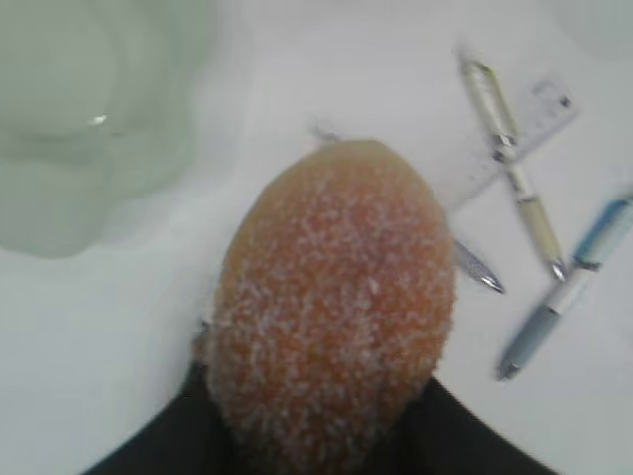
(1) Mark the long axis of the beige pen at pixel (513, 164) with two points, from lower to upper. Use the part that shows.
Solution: (560, 281) and (468, 49)
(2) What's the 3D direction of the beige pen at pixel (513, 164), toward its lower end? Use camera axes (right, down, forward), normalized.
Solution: [0.39, 0.92, 0.09]
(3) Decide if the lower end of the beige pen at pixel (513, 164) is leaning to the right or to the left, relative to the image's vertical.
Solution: To the right.
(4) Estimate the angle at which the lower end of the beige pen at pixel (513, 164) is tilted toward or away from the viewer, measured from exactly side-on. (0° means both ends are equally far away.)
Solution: 6° away from the viewer.
